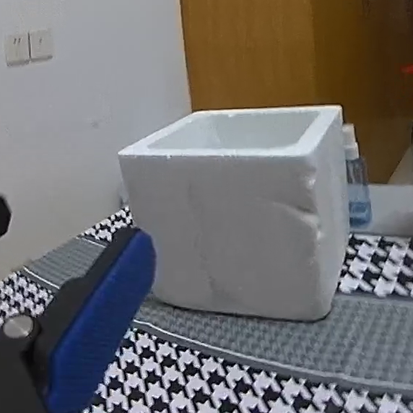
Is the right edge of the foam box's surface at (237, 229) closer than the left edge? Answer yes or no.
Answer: yes
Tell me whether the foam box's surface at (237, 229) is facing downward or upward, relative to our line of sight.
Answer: downward
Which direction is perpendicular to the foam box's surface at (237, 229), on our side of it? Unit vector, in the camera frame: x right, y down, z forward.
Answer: [-0.38, 0.41, -0.83]
